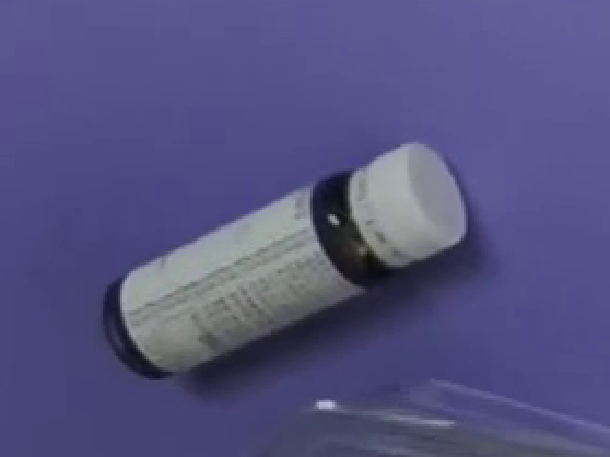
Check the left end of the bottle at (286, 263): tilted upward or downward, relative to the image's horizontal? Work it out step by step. Ends: left (111, 349); right (455, 181)
Result: downward
